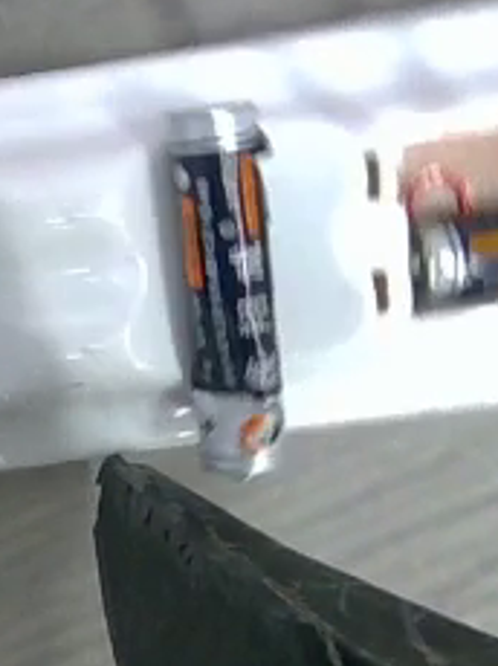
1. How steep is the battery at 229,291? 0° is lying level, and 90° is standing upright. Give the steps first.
Ends: upper 211,105; lower 245,476
Axis, lower to upper (right, down, forward): (-0.08, -0.97, -0.21)
Up: (0.28, 0.18, -0.94)
Result: 0°.
